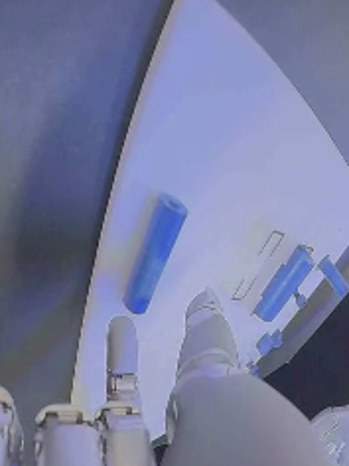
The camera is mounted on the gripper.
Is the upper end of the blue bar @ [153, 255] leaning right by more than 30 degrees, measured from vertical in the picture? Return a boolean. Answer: False
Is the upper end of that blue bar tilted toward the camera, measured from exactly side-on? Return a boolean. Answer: True
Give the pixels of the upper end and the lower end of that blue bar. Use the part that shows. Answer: [176, 199] and [131, 312]
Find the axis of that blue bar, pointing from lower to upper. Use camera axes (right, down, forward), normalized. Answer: (0.43, -0.82, -0.37)
